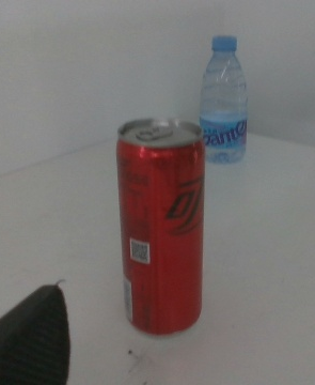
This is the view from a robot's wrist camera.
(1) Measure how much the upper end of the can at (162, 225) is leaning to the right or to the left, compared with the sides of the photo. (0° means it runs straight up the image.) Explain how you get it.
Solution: Ends: upper (161, 119); lower (163, 334)
Result: left by 1 degree
